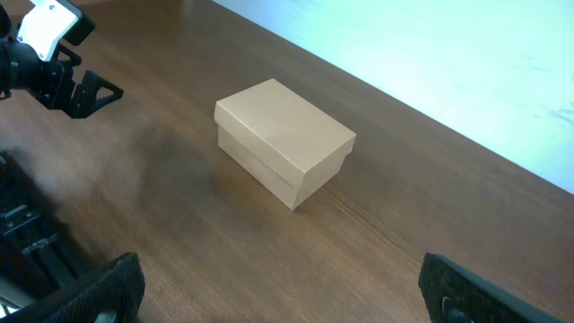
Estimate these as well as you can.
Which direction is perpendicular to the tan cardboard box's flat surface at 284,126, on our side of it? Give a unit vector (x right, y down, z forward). x=0.17, y=-0.67, z=-0.73
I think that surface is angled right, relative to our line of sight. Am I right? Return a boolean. true
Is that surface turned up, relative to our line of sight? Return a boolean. true
